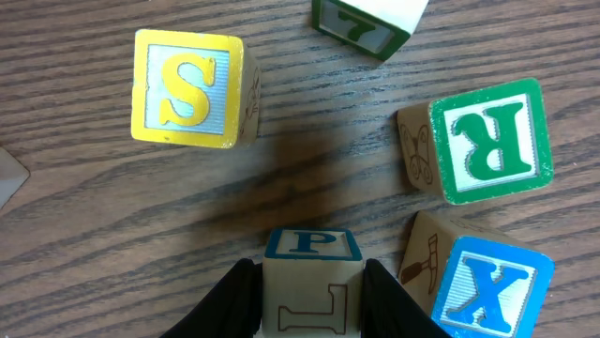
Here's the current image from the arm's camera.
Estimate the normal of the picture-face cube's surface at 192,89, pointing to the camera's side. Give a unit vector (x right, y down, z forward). (-0.02, 0.13, -0.99)
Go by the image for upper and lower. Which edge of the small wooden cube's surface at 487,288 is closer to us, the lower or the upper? The upper edge.
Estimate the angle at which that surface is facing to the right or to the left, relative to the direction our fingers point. 2 deg to the left.
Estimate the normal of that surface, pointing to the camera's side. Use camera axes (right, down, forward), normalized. (-0.04, 0.12, -0.99)
